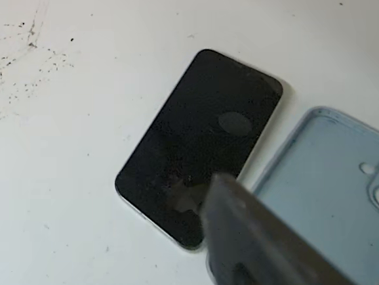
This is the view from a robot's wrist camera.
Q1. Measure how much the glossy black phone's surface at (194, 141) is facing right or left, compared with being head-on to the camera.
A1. 3° left

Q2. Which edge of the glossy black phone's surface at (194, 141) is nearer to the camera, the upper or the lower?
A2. the lower edge

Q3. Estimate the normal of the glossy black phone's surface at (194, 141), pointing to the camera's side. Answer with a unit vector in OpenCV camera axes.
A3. [-0.05, -0.41, -0.91]

